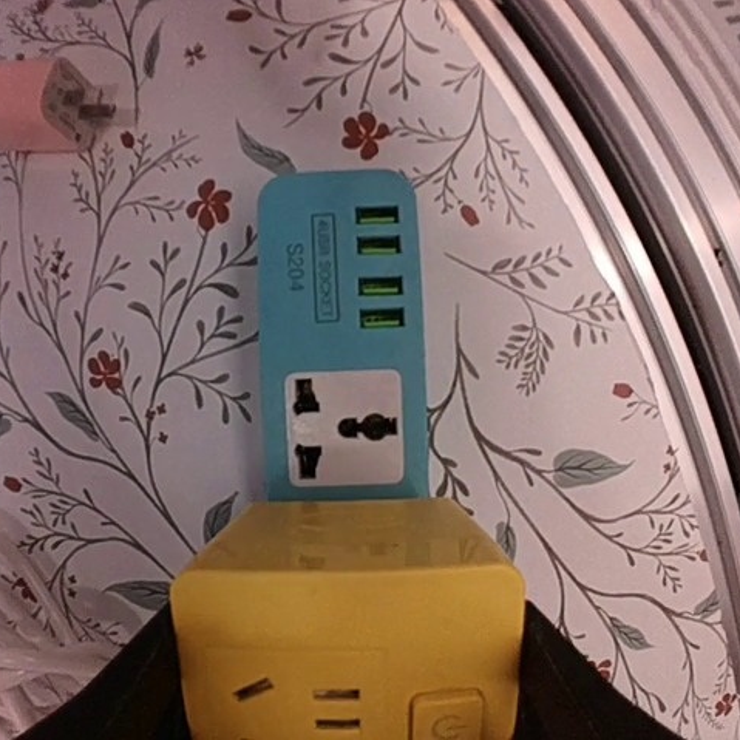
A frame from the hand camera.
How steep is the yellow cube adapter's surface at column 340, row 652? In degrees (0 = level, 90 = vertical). 1 deg
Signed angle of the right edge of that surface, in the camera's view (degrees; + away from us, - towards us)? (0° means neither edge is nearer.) -3
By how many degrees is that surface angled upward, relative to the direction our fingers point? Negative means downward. 26
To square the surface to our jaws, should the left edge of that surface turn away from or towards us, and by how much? Turn it 2 deg towards us
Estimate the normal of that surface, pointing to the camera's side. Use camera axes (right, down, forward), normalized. (0.00, -0.01, -1.00)
